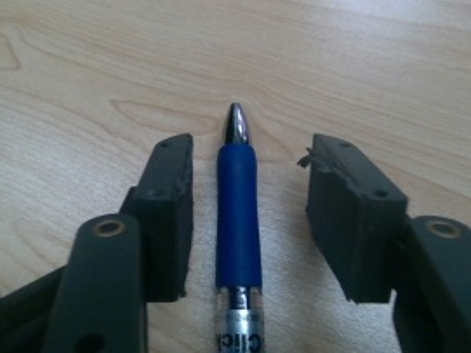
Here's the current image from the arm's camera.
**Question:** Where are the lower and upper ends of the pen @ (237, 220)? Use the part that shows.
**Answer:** (237, 352) and (237, 103)

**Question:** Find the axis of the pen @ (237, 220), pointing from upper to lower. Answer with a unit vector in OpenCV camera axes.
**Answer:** (-0.01, 0.92, -0.40)

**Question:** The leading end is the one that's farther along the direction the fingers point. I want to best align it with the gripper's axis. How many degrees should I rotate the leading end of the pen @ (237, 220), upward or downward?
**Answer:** turn it down by 44°

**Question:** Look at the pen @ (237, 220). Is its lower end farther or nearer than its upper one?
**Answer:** nearer

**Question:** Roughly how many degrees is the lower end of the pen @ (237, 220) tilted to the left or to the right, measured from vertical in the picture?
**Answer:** 0°

